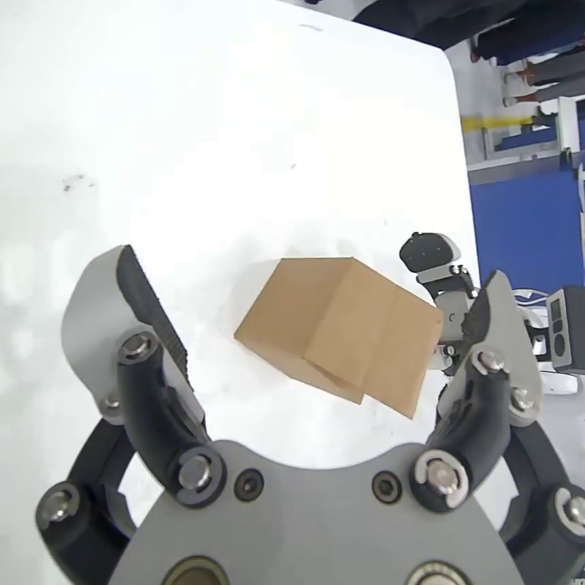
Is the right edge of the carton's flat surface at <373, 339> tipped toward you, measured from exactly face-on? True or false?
False.

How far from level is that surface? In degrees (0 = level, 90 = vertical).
26 deg.

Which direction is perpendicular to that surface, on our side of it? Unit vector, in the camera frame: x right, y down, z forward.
[0.30, -0.13, -0.94]

